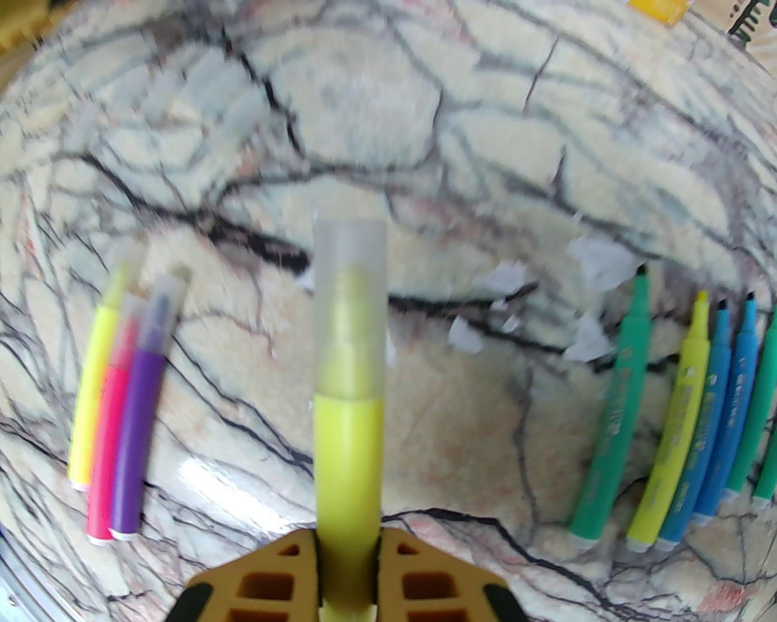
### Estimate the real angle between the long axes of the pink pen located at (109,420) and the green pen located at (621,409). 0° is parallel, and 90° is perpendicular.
2°

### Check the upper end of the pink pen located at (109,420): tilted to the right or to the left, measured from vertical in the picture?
to the right

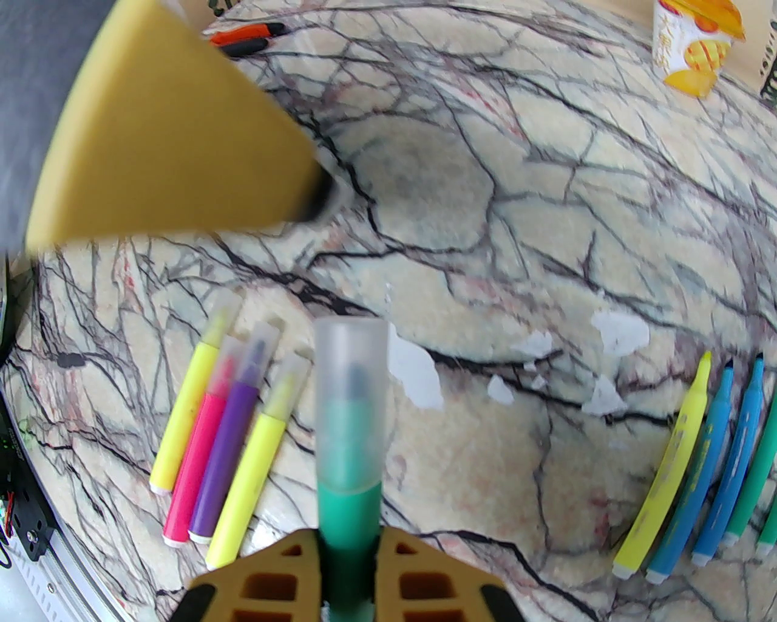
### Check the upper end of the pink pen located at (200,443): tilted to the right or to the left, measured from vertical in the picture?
to the right

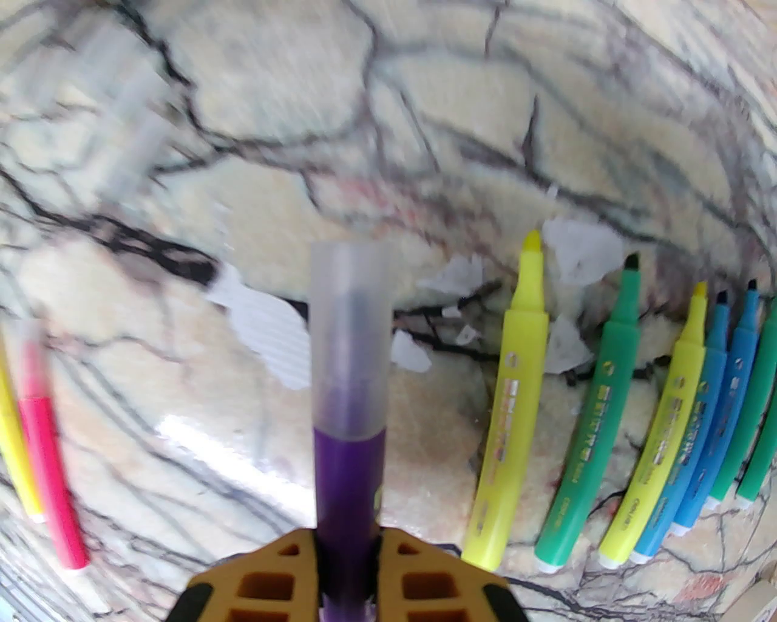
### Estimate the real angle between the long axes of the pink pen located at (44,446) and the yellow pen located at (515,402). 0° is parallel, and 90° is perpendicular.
10°

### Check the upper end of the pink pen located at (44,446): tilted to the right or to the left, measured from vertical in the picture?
to the left

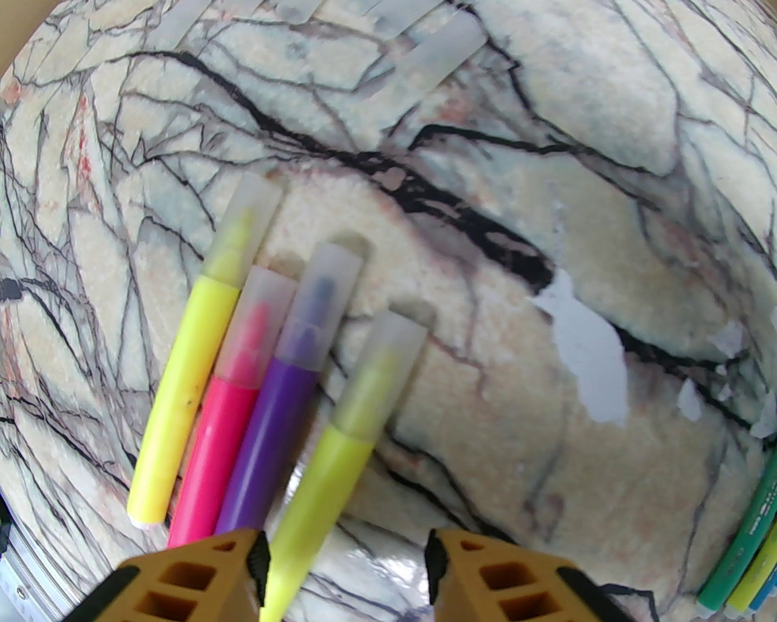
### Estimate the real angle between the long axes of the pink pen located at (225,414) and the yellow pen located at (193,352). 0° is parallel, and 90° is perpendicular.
2°

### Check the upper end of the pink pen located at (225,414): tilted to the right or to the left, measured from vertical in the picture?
to the right

